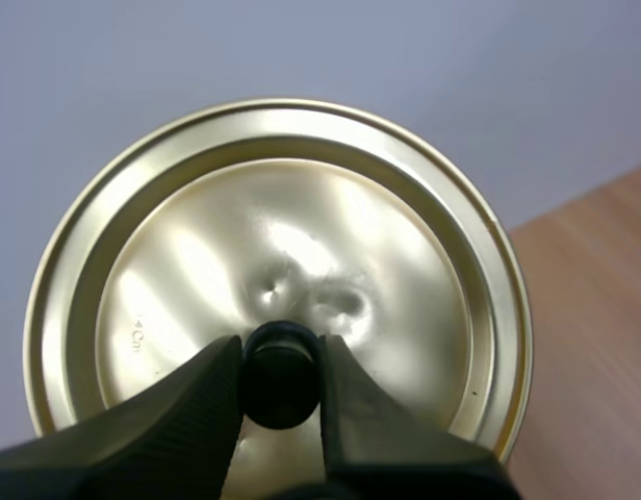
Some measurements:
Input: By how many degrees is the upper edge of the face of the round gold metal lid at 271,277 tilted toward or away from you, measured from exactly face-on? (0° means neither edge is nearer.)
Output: 0°
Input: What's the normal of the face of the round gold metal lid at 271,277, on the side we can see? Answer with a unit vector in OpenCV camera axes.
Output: x=0.02, y=-0.06, z=-1.00
